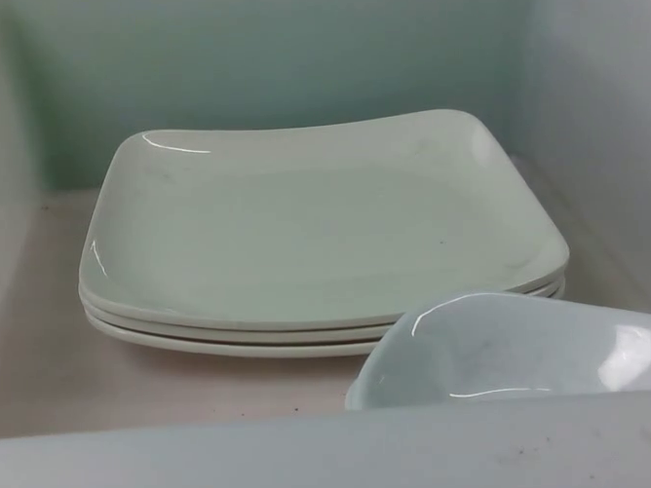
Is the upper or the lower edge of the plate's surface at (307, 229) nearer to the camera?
The lower edge.
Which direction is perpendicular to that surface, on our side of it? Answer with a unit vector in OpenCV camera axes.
x=-0.02, y=-0.87, z=-0.50
